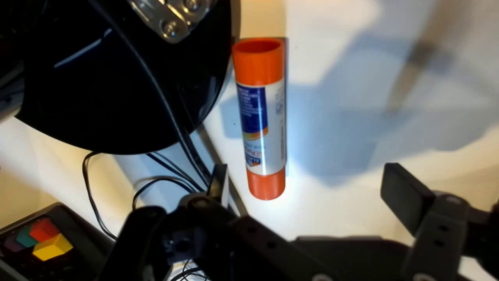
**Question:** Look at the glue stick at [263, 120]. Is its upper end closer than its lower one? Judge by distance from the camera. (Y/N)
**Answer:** Y

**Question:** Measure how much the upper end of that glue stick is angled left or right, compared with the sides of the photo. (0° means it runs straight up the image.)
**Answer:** Left by 5°.

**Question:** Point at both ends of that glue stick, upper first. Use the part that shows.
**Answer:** [256, 38] and [269, 199]

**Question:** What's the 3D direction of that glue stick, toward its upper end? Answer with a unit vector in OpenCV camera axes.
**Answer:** [-0.10, -0.80, -0.60]

